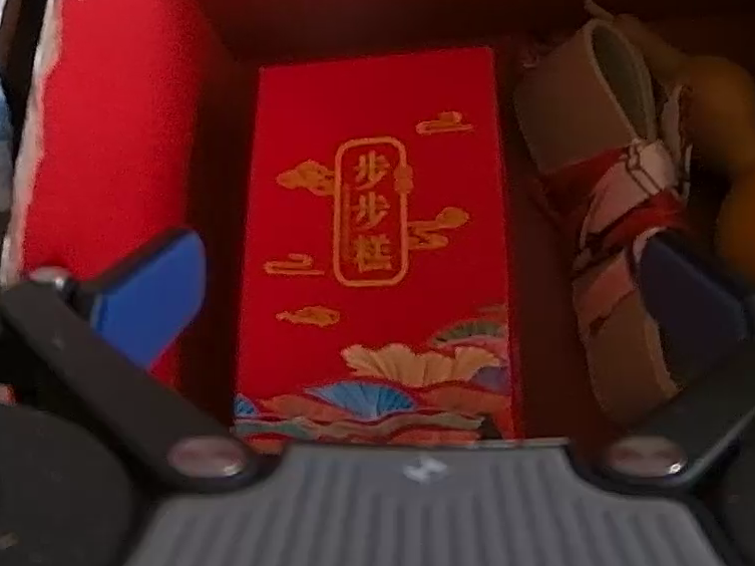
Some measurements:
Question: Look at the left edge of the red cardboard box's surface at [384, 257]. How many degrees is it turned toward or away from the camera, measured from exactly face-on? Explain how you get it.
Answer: Normal (right, down, forward): x=-0.18, y=-0.22, z=-0.96
Result: 10° away from the camera

